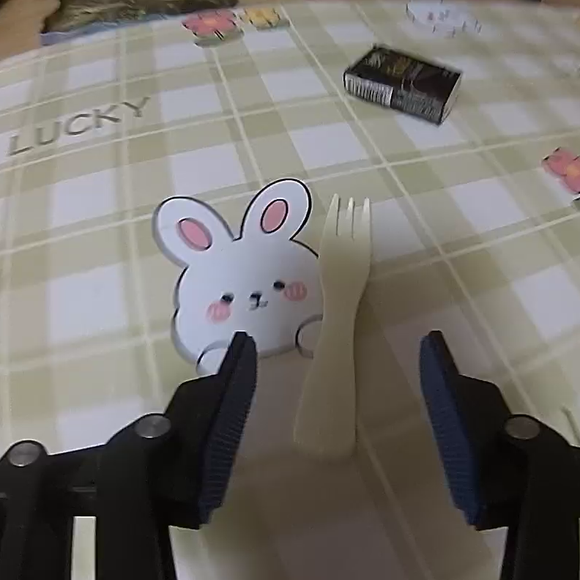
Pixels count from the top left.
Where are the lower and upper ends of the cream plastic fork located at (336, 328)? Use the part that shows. (322, 459) and (350, 197)
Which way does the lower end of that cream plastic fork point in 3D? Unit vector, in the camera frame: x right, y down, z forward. (-0.15, 0.84, -0.52)
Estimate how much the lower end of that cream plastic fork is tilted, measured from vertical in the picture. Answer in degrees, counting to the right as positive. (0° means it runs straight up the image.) -6
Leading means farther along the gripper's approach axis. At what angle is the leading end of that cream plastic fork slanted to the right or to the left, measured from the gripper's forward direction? 7° to the right
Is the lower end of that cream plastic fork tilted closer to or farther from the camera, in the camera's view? Closer to the camera
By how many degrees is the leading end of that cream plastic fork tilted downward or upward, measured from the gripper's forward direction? 34° upward
